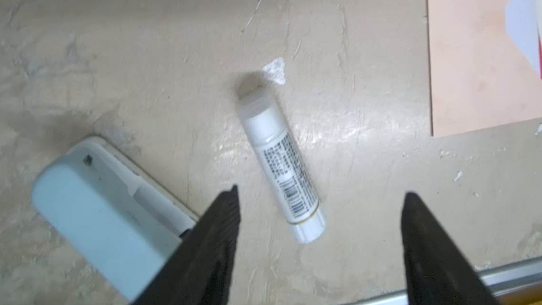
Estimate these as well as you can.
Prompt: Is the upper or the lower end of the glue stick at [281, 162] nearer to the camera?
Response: the upper end

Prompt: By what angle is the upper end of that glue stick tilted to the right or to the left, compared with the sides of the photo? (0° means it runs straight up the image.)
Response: to the left by 24°

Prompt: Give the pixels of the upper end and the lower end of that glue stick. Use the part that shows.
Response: [250, 94] and [315, 239]

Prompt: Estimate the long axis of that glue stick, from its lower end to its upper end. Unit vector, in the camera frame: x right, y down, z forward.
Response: [-0.43, -0.81, -0.39]

